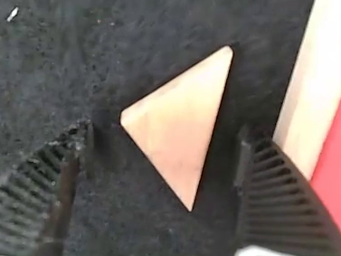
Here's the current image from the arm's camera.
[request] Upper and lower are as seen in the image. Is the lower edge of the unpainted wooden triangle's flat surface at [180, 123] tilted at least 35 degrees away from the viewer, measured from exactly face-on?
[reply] No.
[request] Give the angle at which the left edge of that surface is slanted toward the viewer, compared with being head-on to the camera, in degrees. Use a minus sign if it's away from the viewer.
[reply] 1
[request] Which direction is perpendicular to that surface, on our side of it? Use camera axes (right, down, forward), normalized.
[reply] x=-0.01, y=0.45, z=-0.89
